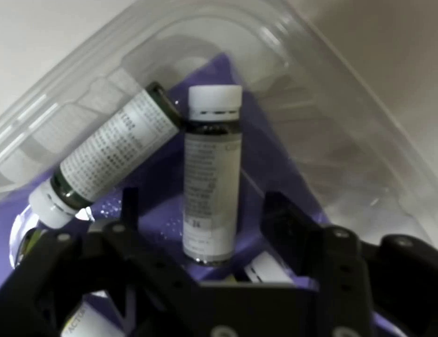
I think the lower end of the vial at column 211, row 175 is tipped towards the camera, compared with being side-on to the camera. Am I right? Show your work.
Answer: Ends: lower column 209, row 265; upper column 213, row 85
Axis, upper to lower (right, down, forward): [-0.02, 0.97, 0.23]
Result: No.
